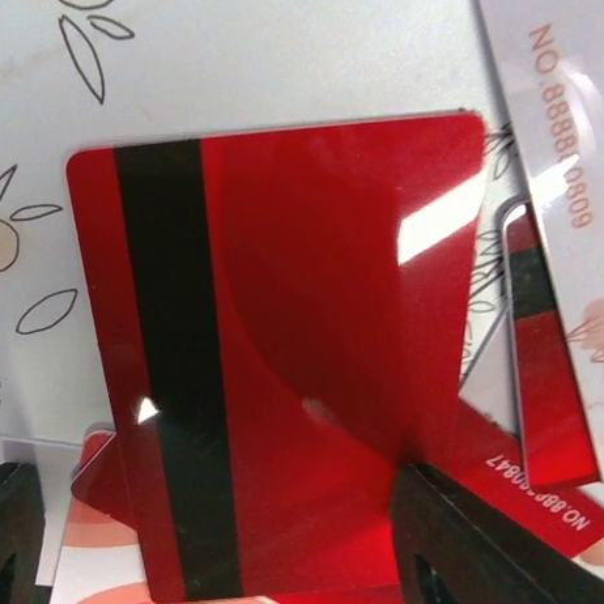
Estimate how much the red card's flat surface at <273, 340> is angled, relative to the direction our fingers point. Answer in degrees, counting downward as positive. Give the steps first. Normal (right, down, forward): [0.18, 0.45, -0.88]
Fingers: [-0.13, -0.44, 0.89]
Result: 0
